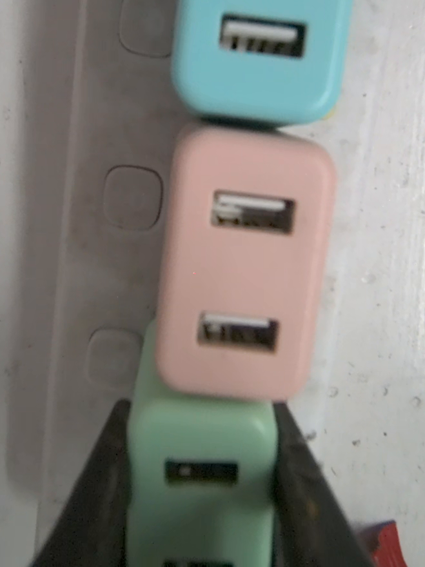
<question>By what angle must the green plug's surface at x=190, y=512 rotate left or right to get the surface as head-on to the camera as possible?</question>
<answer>Turn it 3 deg right.</answer>
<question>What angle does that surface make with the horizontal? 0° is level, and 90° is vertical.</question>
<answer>0 deg.</answer>
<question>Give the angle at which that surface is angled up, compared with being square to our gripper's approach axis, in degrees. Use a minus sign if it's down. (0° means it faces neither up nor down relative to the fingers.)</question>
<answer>19</answer>
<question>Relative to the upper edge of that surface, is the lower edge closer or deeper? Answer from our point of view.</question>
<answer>Deeper.</answer>
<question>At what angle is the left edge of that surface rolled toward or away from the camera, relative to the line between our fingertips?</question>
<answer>2 deg away from the camera.</answer>
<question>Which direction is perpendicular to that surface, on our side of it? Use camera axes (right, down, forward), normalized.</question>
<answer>[0.01, 0.36, -0.93]</answer>
